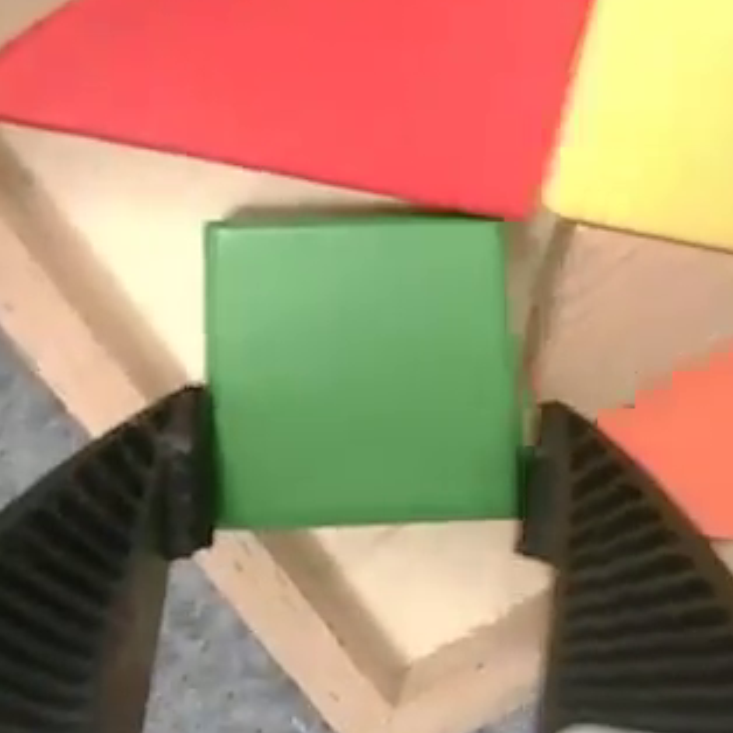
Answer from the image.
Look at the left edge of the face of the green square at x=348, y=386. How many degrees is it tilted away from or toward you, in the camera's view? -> toward by 3°
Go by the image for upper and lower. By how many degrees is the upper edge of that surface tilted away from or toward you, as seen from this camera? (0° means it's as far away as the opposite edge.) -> toward by 12°
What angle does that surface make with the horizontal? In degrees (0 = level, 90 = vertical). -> 15°
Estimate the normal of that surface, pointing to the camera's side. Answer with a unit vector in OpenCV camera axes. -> [0.08, 0.18, -0.98]
